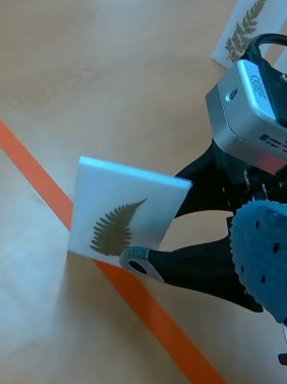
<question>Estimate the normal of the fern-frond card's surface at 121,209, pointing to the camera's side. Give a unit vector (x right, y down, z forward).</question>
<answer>x=-0.10, y=0.71, z=-0.70</answer>
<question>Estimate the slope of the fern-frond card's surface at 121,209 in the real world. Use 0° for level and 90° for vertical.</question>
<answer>86°.</answer>
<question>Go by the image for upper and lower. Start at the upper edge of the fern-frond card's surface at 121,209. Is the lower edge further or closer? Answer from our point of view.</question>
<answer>Further.</answer>
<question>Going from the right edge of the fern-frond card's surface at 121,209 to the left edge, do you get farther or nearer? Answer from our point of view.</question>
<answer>Farther.</answer>
